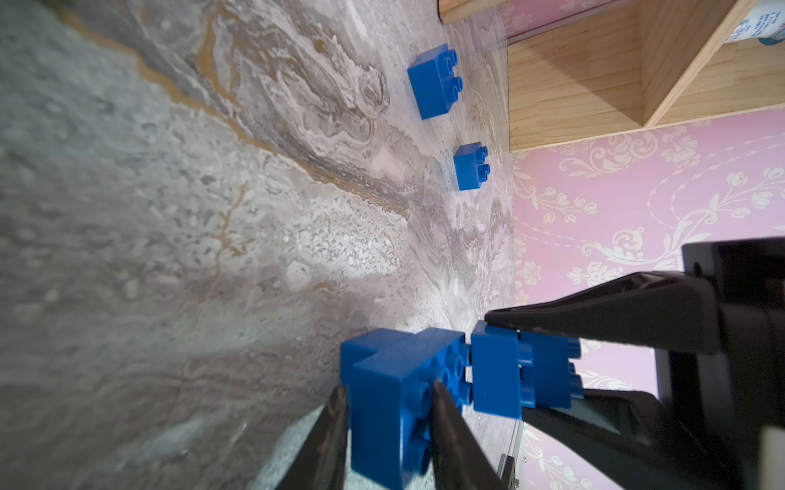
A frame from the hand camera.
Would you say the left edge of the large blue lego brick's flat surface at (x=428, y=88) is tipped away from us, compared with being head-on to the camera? yes
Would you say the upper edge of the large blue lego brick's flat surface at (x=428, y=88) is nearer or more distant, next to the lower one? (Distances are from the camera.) nearer
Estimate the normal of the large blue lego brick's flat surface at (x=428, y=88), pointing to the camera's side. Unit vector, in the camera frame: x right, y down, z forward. x=-0.34, y=0.68, z=-0.65
